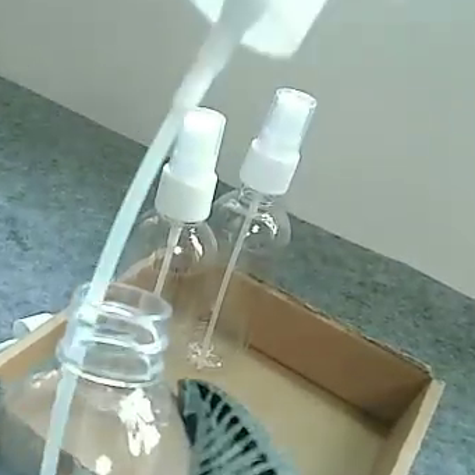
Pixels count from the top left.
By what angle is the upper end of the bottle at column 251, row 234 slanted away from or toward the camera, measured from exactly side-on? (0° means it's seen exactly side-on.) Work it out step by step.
Ends: upper column 293, row 89; lower column 211, row 372
Axis, lower to upper (right, down, forward): (0.23, -0.87, -0.44)
Result: toward by 27°
